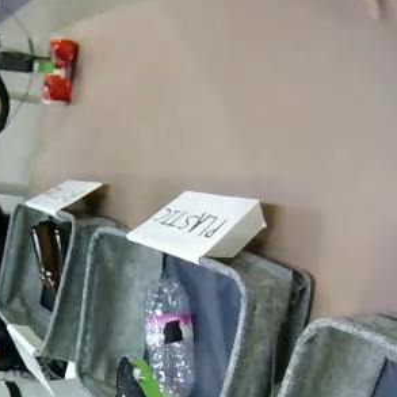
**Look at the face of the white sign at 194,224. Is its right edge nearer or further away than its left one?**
Nearer.

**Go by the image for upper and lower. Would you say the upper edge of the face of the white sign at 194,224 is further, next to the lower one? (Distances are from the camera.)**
Yes.

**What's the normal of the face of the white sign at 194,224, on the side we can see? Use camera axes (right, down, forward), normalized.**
x=-0.36, y=-0.84, z=-0.41

